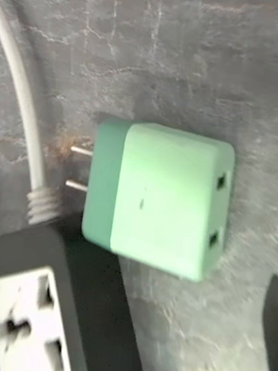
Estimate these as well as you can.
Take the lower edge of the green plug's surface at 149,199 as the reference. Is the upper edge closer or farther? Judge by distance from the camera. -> closer
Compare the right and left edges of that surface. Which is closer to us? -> the right edge
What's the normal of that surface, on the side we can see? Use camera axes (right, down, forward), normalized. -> (-0.42, 0.11, -0.90)
